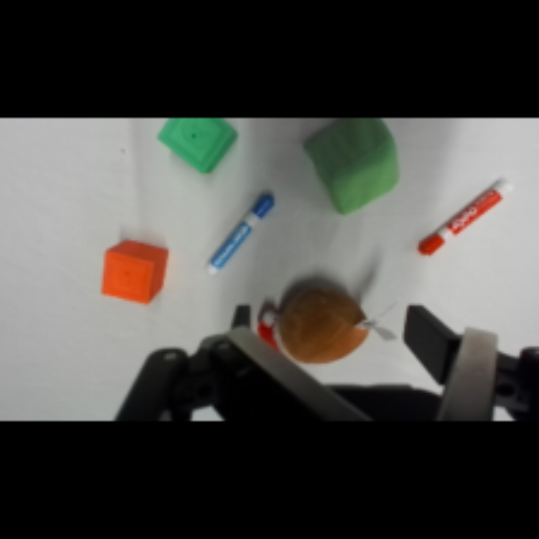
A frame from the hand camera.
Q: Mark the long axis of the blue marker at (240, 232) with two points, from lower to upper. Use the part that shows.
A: (209, 269) and (272, 195)
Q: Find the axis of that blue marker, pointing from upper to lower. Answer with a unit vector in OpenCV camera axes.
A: (-0.66, 0.73, 0.19)
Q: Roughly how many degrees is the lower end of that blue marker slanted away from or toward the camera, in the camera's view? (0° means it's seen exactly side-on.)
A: Away by 9°.
